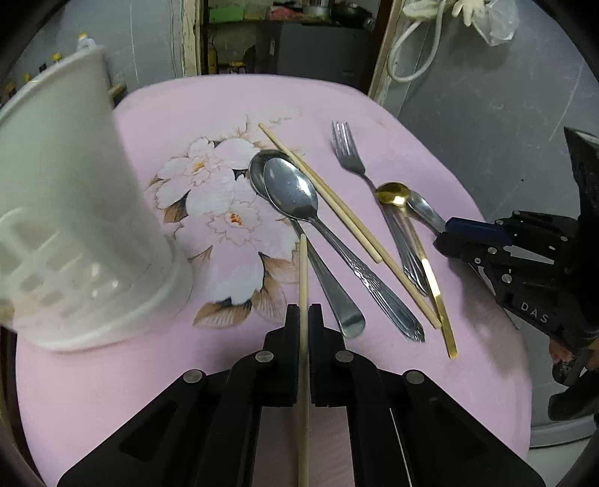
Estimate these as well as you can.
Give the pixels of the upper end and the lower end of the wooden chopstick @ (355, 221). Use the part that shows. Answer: (257, 124) and (440, 328)
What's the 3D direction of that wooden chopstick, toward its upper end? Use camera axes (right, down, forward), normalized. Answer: (-0.54, -0.73, 0.43)
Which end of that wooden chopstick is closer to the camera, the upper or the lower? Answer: Lower.
